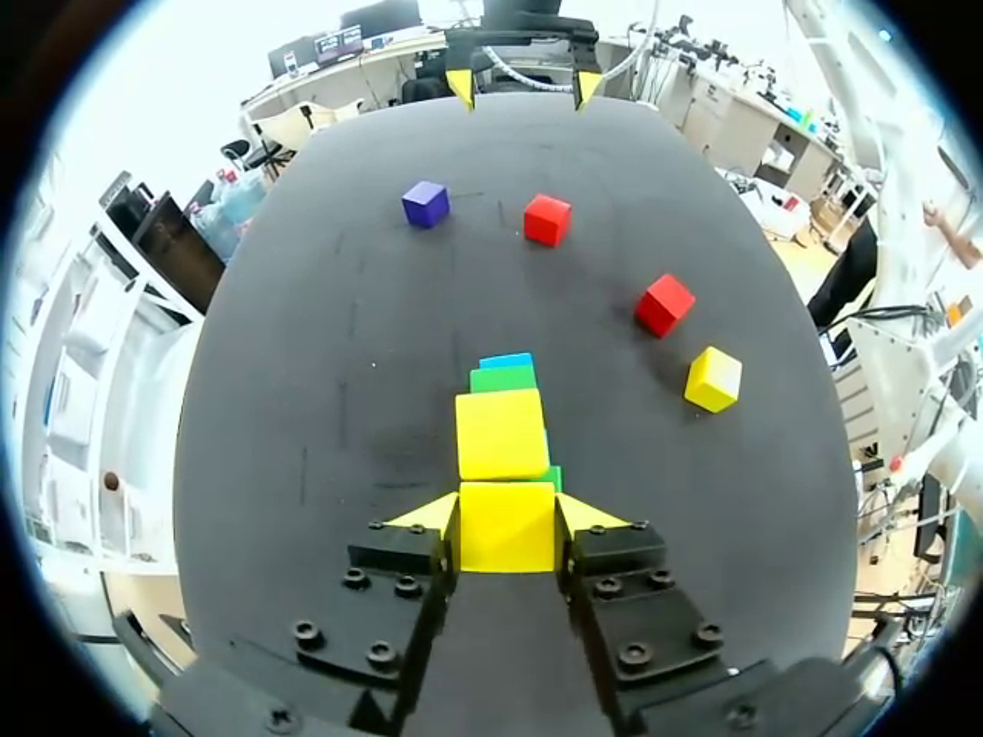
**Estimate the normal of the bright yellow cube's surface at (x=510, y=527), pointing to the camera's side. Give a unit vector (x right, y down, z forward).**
[-0.03, -0.24, -0.97]

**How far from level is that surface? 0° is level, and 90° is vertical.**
10°.

